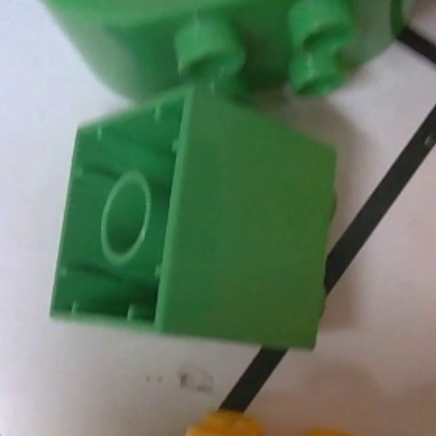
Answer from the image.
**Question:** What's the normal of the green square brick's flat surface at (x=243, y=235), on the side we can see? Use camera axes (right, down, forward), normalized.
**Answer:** x=0.62, y=-0.07, z=-0.78

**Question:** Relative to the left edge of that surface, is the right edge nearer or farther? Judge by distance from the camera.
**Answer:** Farther.

